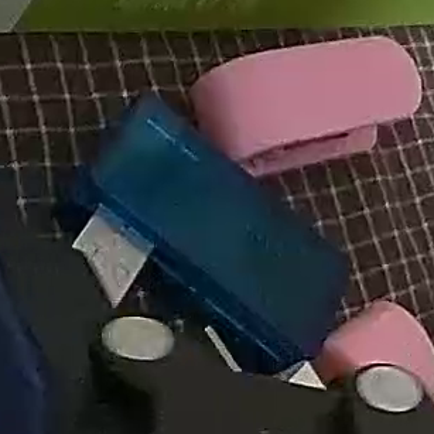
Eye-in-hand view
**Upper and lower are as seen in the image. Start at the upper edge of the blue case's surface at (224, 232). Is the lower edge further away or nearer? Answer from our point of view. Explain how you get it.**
Normal (right, down, forward): (0.54, -0.33, -0.77)
Result: nearer

